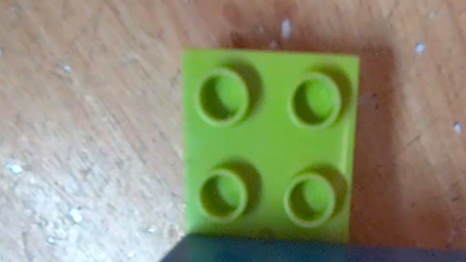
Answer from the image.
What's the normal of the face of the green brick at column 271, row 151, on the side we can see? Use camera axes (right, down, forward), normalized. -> (-0.16, 0.05, -0.99)
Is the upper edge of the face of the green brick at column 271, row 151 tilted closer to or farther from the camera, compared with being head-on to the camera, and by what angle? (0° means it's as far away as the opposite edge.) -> 5° closer to the camera
